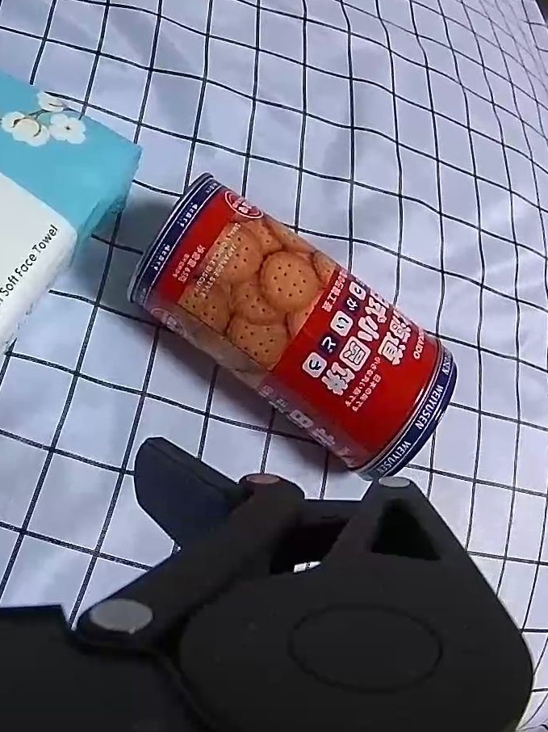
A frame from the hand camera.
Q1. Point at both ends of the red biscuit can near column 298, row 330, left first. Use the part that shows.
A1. column 159, row 231 and column 429, row 437

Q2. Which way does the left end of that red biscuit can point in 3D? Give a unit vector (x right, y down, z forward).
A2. [-0.80, -0.59, -0.08]

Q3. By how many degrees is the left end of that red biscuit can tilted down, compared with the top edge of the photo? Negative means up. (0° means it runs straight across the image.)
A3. -37

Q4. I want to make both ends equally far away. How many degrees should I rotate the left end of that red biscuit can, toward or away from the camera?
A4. turn it away from the camera by 5°

